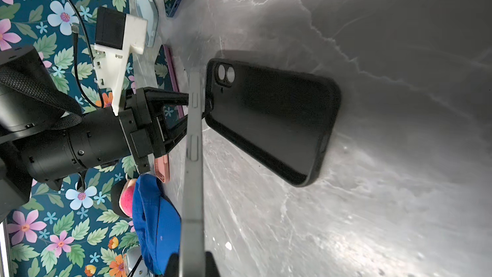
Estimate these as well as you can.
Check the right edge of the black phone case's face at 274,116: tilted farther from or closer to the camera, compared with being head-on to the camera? Closer
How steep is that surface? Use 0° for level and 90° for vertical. 1°
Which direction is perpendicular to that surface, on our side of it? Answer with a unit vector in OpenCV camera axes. (-0.78, 0.12, -0.62)
